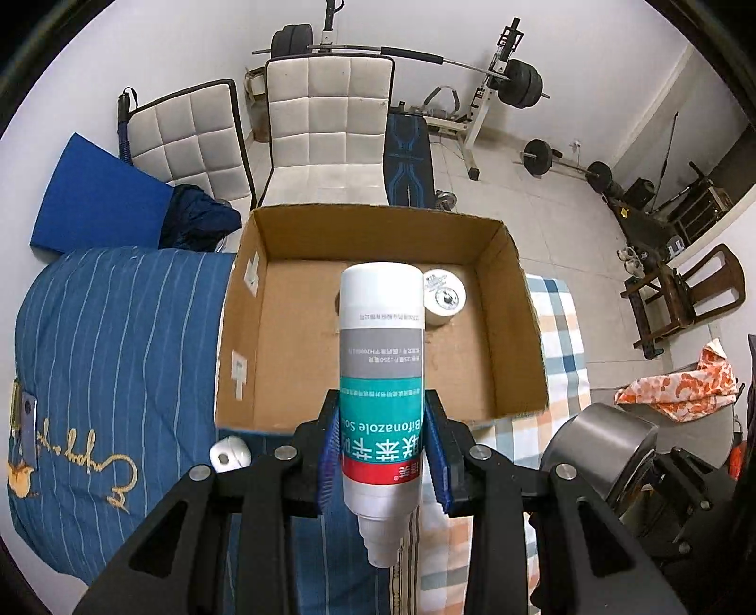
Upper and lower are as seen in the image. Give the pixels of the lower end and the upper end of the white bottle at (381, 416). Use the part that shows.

(383, 567) and (378, 262)

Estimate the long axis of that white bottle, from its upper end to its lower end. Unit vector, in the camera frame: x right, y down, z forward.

[0.01, 1.00, -0.07]

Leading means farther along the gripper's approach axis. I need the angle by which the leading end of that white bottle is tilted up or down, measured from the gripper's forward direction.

73° up

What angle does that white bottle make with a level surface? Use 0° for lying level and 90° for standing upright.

19°

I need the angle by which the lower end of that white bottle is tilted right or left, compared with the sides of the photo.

1° right

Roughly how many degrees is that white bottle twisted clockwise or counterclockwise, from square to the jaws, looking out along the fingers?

1° counterclockwise

